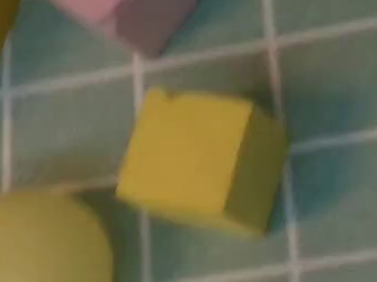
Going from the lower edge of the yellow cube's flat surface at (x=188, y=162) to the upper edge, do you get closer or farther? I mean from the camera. farther
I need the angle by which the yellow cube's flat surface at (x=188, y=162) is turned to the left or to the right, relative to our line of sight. 26 deg left
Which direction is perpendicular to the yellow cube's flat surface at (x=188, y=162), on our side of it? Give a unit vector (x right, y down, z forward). [-0.41, -0.29, -0.86]
